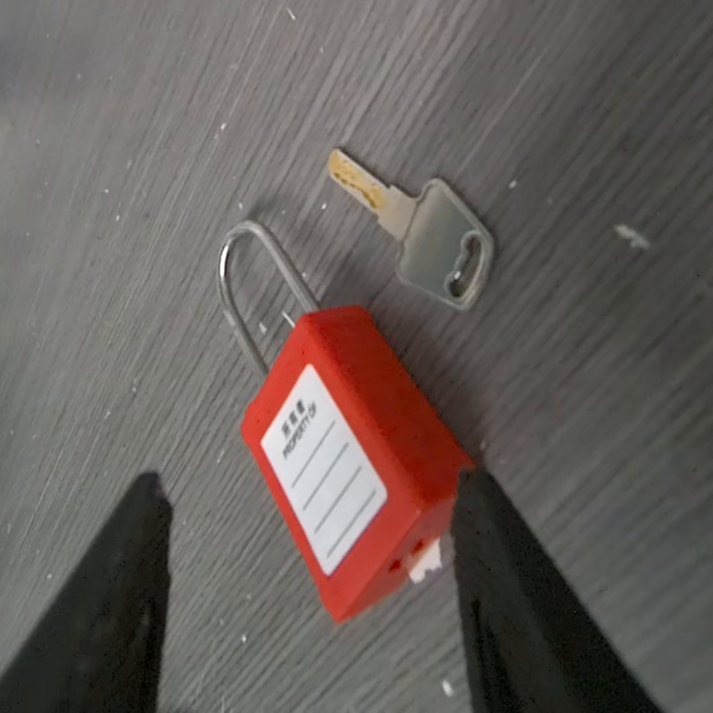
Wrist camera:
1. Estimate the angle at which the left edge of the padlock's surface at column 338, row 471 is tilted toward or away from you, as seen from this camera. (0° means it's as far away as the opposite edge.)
48° away
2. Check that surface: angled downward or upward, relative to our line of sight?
down
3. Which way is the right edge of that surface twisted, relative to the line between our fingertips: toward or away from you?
toward
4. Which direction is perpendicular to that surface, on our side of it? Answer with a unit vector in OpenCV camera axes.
x=-0.70, y=0.15, z=-0.69
